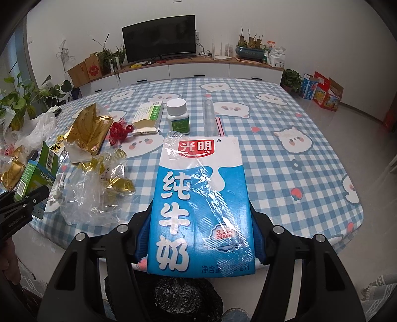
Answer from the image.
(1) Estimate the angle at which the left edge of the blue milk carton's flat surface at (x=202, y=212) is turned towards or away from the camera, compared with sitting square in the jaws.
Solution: away from the camera by 1 deg
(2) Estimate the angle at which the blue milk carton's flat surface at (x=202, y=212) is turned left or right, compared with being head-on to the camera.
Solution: 0 deg
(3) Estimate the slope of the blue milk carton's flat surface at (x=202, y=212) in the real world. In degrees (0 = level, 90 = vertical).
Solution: 2 deg
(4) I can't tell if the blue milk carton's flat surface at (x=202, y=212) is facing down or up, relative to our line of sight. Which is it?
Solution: up
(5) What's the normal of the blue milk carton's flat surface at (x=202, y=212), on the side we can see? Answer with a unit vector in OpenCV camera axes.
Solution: (-0.03, -0.62, -0.79)
